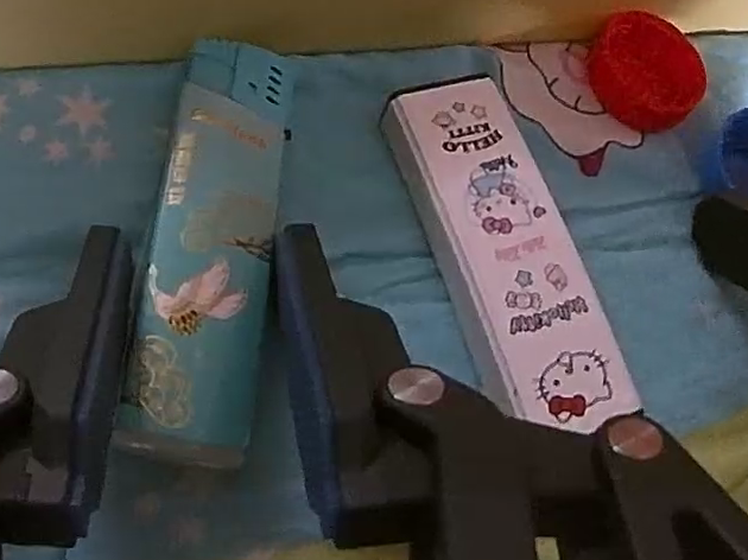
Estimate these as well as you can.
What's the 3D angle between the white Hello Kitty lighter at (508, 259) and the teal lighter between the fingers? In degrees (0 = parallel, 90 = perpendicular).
20 degrees.
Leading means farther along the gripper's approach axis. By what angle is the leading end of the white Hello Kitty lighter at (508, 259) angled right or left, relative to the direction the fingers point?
15 degrees left.
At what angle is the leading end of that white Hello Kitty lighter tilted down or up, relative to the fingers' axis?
36 degrees up.
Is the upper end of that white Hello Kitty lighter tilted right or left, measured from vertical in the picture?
Left.
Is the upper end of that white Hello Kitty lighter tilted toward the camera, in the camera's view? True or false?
False.
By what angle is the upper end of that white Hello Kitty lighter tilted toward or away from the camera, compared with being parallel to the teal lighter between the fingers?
6 degrees toward.
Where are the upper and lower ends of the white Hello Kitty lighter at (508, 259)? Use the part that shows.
(425, 79) and (580, 441)
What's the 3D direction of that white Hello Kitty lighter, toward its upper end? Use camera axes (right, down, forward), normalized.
x=-0.32, y=-0.90, z=0.29
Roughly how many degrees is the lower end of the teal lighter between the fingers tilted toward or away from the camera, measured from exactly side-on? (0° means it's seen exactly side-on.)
23 degrees toward.
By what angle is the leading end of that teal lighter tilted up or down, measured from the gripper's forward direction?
39 degrees up.
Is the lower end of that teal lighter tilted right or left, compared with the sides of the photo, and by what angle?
7 degrees left.
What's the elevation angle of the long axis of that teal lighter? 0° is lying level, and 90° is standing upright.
3 degrees.
